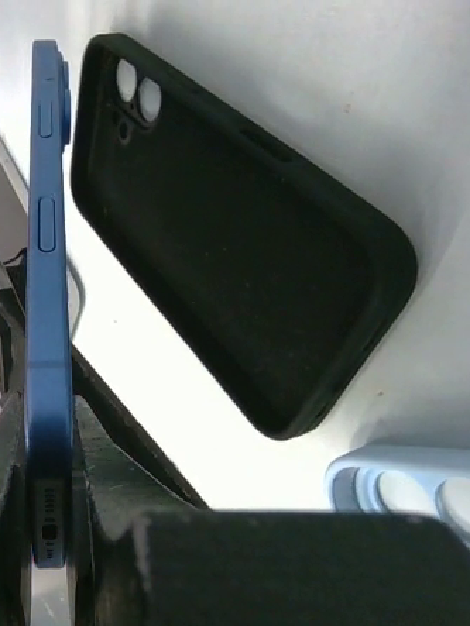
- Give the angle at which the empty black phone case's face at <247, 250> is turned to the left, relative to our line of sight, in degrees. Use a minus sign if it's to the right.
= 51
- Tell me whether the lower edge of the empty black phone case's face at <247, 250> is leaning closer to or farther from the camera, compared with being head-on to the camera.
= farther from the camera
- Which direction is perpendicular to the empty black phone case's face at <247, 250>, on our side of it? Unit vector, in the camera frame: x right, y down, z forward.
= (-0.78, 0.22, -0.59)
